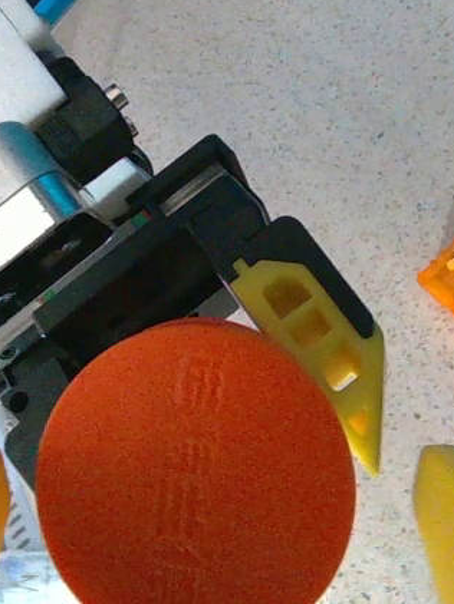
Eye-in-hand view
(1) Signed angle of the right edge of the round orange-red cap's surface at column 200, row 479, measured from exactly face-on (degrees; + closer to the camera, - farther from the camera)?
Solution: 3
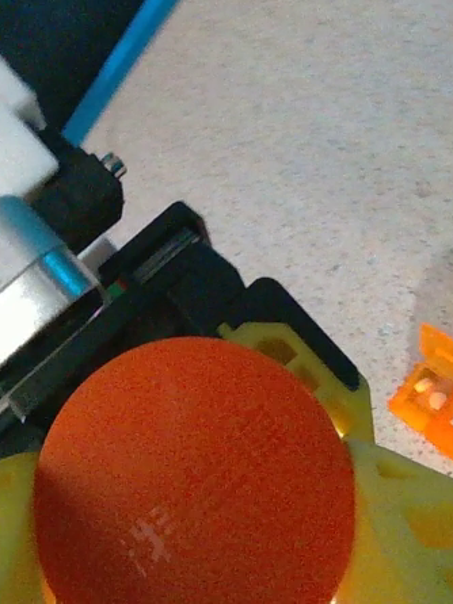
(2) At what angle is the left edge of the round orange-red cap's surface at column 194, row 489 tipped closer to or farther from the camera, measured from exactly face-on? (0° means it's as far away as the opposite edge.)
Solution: 1° closer to the camera.
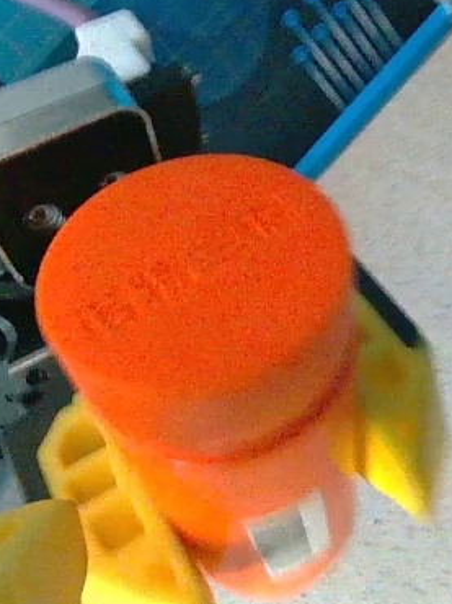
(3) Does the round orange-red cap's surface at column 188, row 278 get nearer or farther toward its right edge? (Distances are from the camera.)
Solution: Nearer.
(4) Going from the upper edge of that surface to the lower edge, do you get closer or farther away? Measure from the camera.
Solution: Closer.
